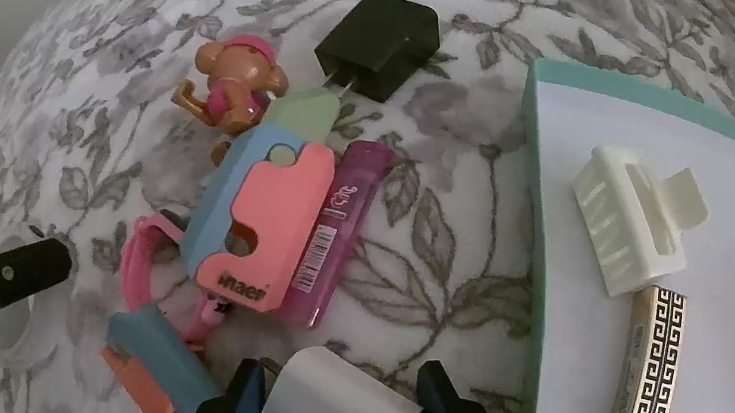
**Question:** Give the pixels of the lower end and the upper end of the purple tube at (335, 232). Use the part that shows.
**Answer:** (298, 325) and (373, 140)

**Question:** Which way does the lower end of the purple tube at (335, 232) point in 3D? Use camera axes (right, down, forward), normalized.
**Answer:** (-0.34, 0.87, -0.35)

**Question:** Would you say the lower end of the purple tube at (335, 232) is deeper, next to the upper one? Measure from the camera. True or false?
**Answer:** false

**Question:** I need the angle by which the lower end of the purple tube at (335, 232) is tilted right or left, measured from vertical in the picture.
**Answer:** 22° left

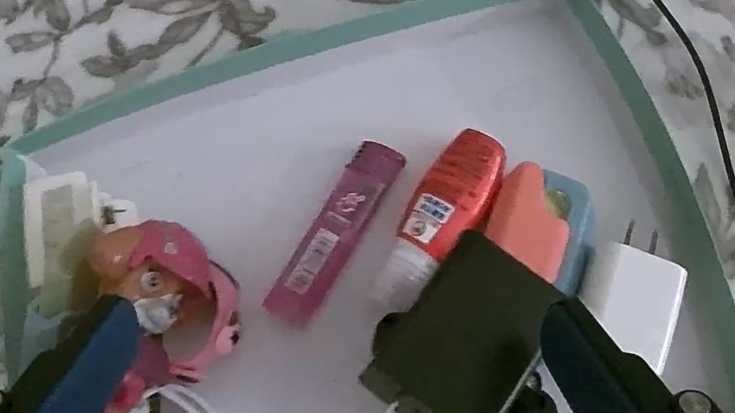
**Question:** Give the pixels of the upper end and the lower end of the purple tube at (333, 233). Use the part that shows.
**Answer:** (383, 143) and (283, 321)

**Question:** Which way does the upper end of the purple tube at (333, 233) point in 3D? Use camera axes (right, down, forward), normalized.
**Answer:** (0.46, -0.86, 0.22)

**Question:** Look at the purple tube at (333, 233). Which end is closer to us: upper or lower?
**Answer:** lower

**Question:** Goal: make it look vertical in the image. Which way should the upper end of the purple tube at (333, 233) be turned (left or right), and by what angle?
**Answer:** turn it 29° left

